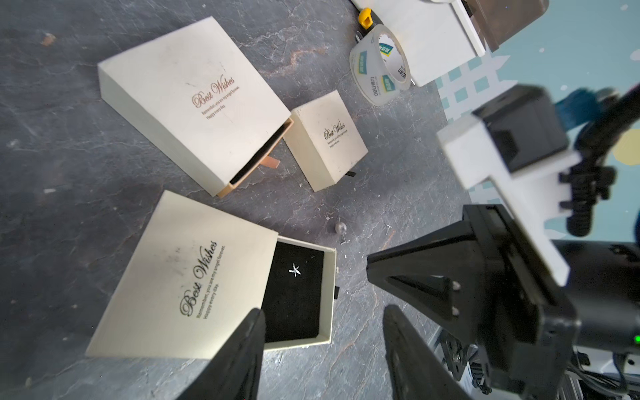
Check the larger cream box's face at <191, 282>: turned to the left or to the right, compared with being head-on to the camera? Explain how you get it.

Normal (right, down, forward): [0.64, -0.21, -0.74]
Result: to the right

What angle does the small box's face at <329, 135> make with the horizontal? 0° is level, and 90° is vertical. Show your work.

Normal (right, down, forward): [0.64, -0.20, -0.74]
Up: [0.63, -0.20, -0.75]
Result: 0°

